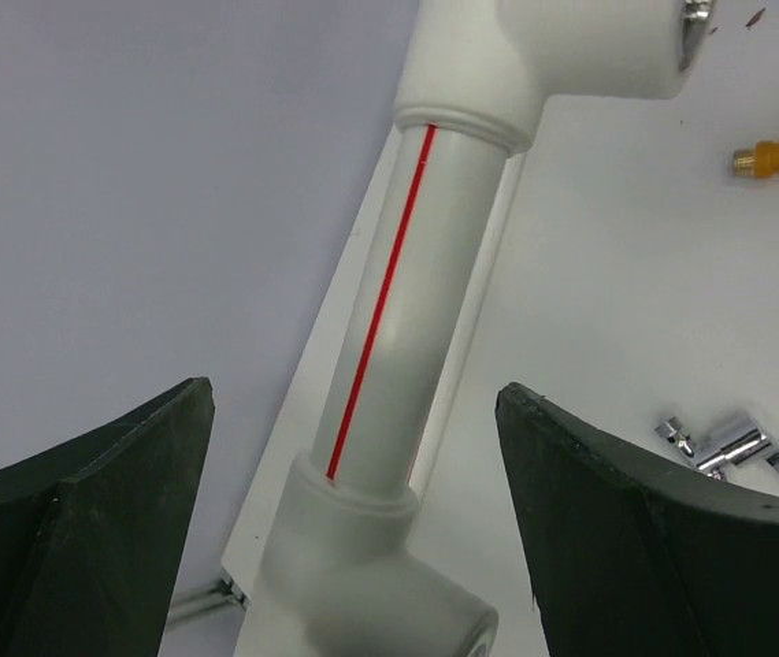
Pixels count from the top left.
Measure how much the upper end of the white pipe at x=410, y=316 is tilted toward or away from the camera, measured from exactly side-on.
5° toward the camera

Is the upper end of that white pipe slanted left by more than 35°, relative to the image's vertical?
No

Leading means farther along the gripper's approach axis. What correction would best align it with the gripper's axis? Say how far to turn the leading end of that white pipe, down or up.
Turn it 48° down

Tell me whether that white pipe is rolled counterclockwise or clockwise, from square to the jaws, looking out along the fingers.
Clockwise

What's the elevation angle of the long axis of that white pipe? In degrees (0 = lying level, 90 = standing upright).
1°

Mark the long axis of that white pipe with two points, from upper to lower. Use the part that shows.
x=466, y=134 and x=357, y=492

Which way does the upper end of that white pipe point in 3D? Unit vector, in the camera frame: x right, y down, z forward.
x=0.28, y=-0.95, z=-0.11

